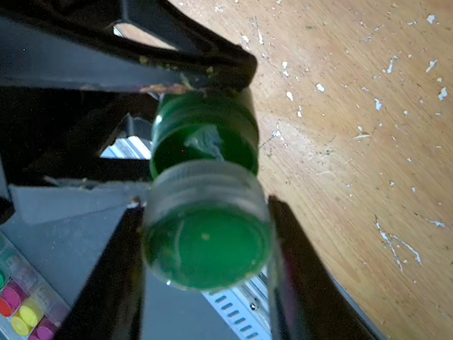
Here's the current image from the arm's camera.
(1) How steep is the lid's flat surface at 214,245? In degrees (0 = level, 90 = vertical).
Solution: 18°
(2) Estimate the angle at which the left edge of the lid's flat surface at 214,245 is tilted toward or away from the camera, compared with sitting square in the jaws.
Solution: 1° away from the camera
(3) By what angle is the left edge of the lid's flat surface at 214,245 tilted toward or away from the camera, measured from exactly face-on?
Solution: 2° toward the camera
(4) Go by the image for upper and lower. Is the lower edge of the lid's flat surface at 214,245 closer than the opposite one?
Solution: no
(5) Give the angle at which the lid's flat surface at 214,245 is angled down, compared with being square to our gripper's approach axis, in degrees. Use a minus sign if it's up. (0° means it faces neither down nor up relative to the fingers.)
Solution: -11
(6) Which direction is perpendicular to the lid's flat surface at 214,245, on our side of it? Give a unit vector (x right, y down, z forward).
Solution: x=0.06, y=0.60, z=-0.80
